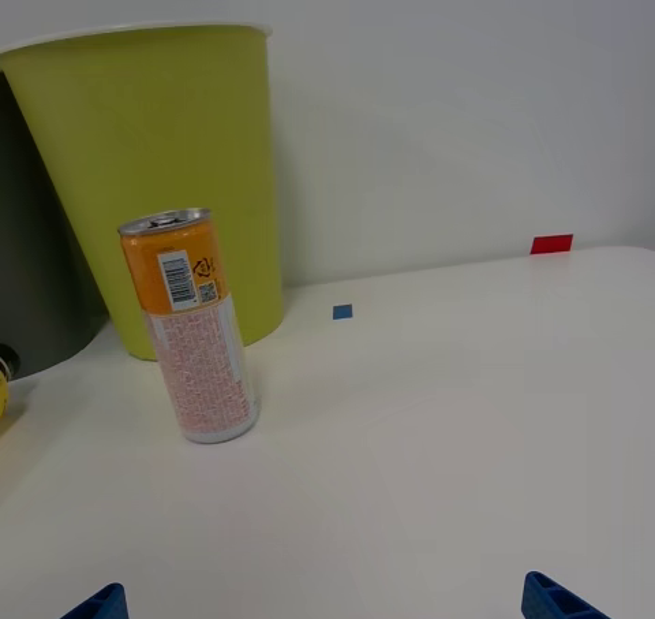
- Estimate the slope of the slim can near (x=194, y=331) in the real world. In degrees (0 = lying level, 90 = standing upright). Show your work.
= Ends: upper (x=160, y=213); lower (x=225, y=439)
Axis, lower to upper (right, down, forward): x=-0.14, y=-0.93, z=-0.34
Up: x=-0.13, y=-0.94, z=-0.33
Result: 89°
